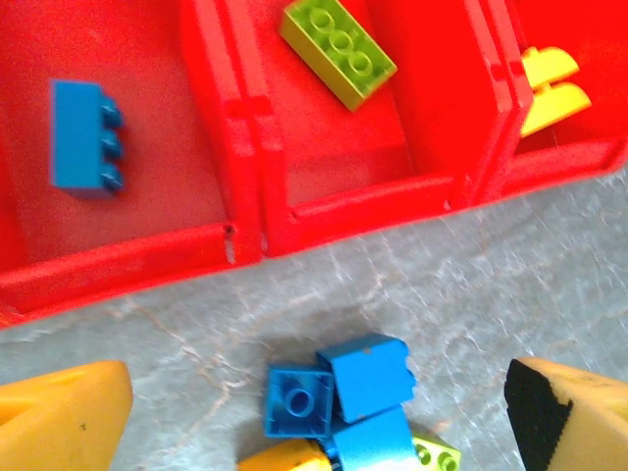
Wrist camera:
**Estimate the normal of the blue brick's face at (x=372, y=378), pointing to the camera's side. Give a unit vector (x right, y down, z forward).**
x=0.26, y=-0.15, z=-0.95

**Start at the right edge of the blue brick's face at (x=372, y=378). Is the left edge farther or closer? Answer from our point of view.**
Closer

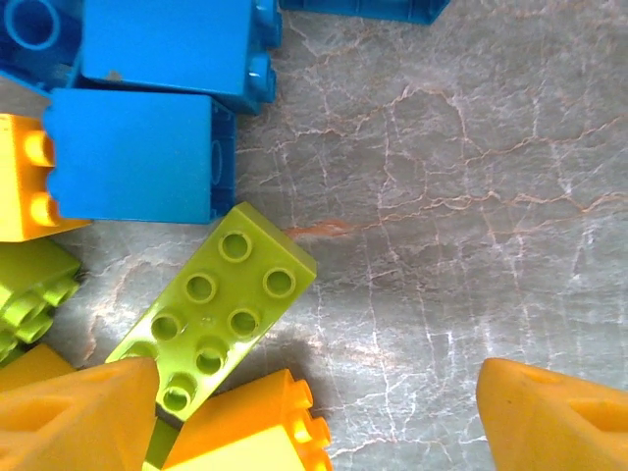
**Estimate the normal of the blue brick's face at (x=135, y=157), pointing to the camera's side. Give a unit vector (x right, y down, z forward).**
x=-0.02, y=0.18, z=-0.98

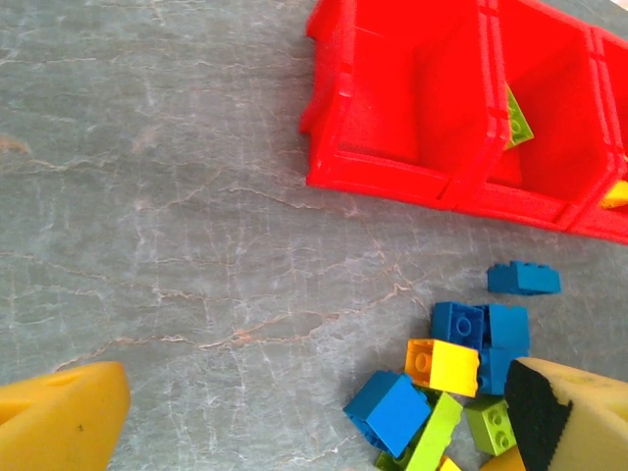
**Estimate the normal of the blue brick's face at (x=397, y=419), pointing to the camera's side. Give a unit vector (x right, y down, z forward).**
x=0.35, y=-0.24, z=-0.91

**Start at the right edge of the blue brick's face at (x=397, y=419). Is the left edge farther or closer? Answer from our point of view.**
Closer

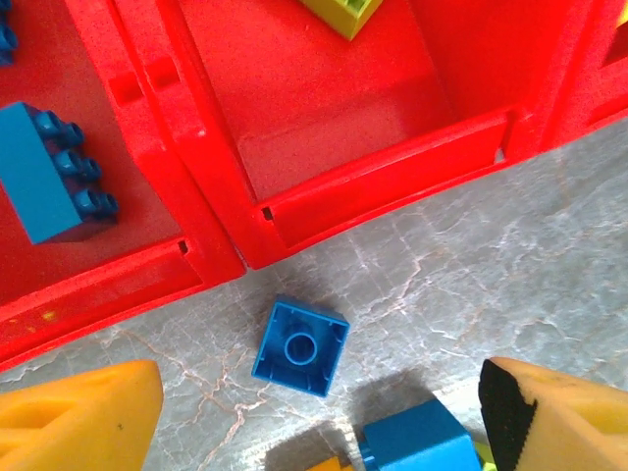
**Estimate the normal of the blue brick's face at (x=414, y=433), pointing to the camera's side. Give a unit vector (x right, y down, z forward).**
x=-0.33, y=-0.94, z=-0.05

